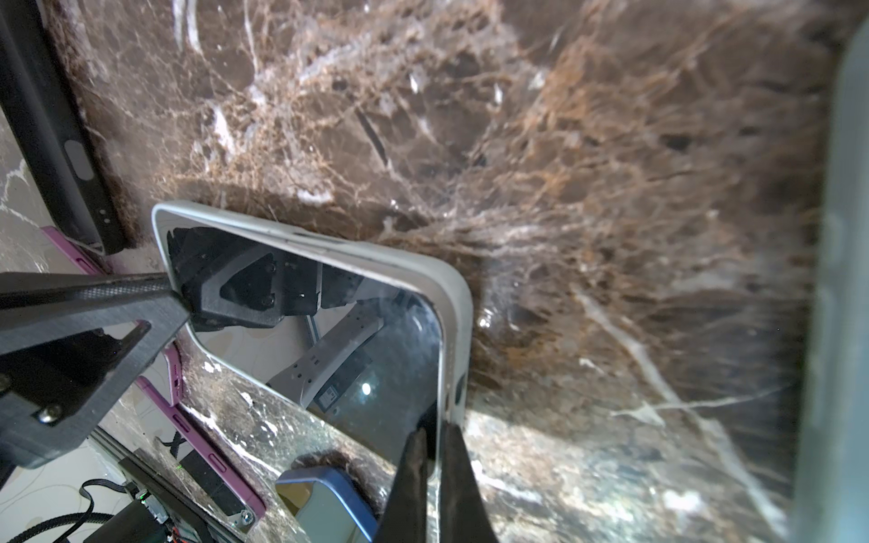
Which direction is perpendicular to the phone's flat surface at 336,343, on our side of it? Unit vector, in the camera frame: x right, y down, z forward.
x=-0.46, y=0.32, z=-0.83
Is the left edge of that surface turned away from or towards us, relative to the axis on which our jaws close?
Away
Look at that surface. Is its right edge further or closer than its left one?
Closer
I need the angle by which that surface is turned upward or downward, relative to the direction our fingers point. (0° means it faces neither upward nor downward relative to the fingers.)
6° up
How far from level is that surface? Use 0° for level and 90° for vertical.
2°
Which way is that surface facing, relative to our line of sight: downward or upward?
Down
